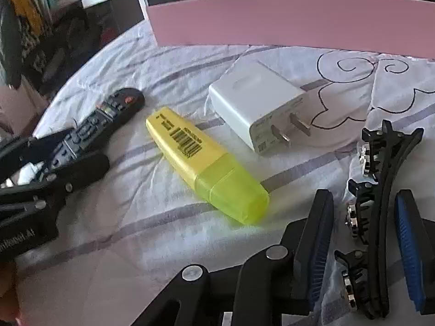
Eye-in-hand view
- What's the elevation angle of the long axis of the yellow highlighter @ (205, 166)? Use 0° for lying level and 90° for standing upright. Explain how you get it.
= Ends: upper (156, 108); lower (260, 220)
Axis, lower to upper (right, down, forward): (-0.52, -0.50, 0.69)
Up: (-0.34, -0.62, -0.71)
Result: 0°.
